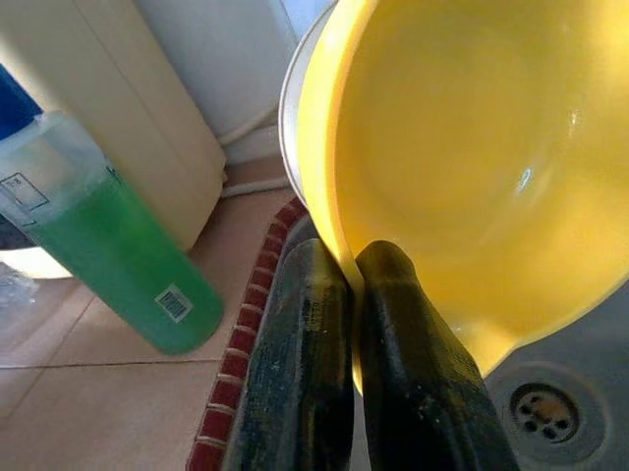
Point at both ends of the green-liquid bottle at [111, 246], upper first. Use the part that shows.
[0, 127] and [202, 344]
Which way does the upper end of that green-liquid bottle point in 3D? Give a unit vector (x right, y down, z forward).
[-0.38, -0.74, -0.56]
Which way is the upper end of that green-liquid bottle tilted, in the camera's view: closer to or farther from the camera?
closer
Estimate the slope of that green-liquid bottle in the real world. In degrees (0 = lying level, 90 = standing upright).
85°
